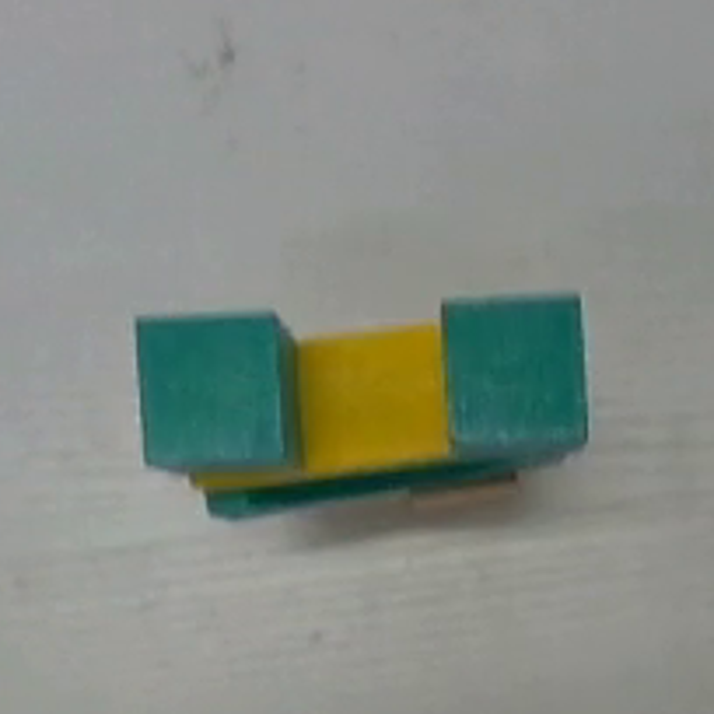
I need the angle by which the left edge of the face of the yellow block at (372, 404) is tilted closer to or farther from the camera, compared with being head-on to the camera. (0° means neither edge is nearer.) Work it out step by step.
Normal (right, down, forward): (-0.11, -0.23, -0.97)
Result: 6 deg farther from the camera
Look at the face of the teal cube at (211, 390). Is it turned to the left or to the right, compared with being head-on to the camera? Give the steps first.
Normal (right, down, forward): (-0.08, -0.20, -0.98)
Result: to the left
